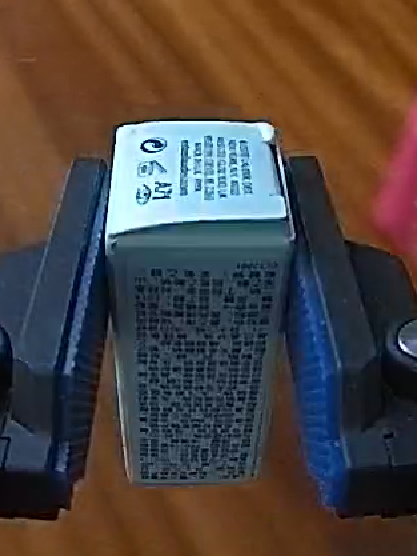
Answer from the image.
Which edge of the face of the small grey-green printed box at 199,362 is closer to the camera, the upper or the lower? upper
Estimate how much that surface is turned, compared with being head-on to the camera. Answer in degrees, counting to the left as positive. -4
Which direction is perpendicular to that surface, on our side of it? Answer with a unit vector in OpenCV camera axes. (0.05, 0.72, -0.70)
